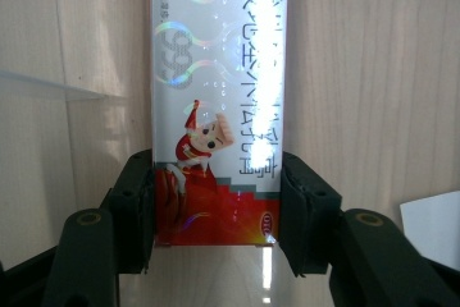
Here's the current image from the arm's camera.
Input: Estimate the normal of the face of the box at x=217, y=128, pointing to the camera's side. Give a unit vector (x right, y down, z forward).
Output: x=0.11, y=0.15, z=-0.98
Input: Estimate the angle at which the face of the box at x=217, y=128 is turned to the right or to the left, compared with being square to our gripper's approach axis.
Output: 3° left.
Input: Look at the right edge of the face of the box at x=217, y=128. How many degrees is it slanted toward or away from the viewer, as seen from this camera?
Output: 4° away.
